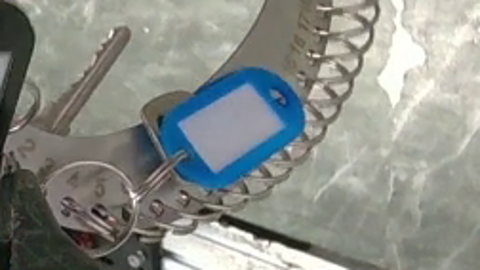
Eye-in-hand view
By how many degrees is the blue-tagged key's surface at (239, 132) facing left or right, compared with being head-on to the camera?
16 deg right
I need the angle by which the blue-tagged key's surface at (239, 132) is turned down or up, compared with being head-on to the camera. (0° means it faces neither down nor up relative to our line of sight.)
1 deg down
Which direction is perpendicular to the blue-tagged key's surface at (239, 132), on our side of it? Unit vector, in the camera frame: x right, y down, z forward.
x=0.28, y=0.02, z=-0.96
